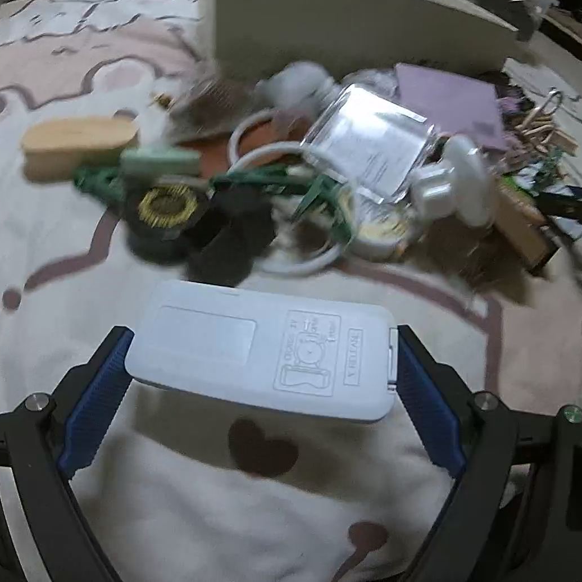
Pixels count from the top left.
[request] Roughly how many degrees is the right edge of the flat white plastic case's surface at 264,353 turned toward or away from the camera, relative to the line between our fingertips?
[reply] 5 deg toward.
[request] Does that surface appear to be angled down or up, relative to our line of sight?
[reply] Up.
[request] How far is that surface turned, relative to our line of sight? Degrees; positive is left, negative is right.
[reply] 3
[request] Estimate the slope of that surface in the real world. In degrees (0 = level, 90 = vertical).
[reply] 10 deg.
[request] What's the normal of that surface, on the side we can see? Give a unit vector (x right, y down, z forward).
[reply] [0.01, -0.48, -0.88]
